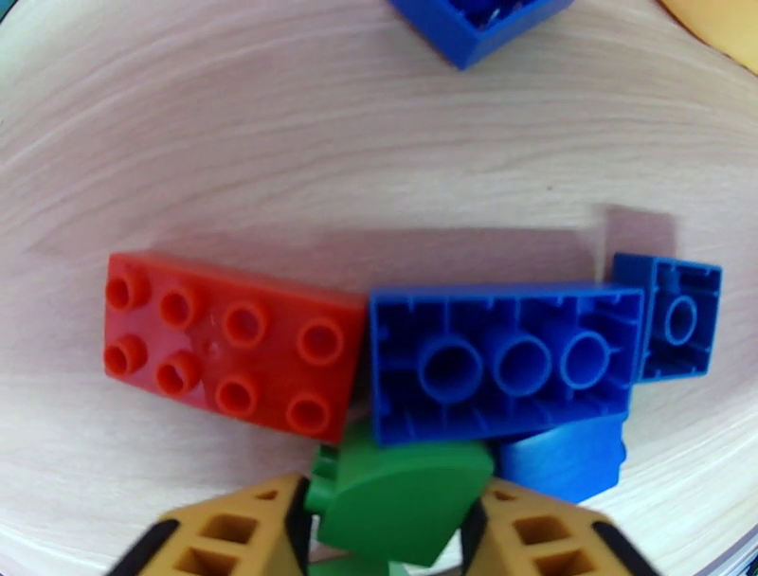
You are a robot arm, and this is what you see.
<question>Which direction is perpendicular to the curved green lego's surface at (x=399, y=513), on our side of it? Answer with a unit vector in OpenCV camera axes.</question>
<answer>(0.04, 0.23, -0.97)</answer>
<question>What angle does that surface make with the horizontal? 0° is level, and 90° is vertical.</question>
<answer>6 degrees</answer>
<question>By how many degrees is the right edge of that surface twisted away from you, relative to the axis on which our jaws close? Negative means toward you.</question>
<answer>2</answer>
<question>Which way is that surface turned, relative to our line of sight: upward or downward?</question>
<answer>down</answer>
